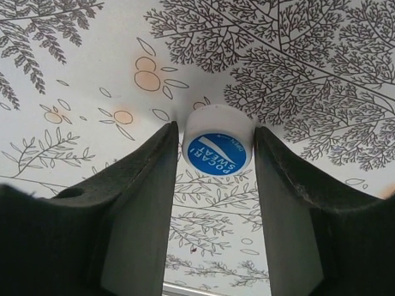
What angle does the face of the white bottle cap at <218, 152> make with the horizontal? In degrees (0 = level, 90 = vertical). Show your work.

Normal (right, down, forward): (-0.07, 0.64, -0.76)
Up: (-0.13, 0.69, -0.71)
Result: 5°

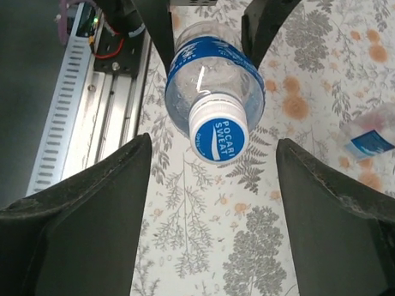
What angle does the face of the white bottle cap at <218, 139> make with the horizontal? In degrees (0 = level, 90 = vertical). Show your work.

Normal (right, down, forward): (0.03, 0.52, -0.85)
Up: (0.11, -0.26, -0.96)
Result: 47°

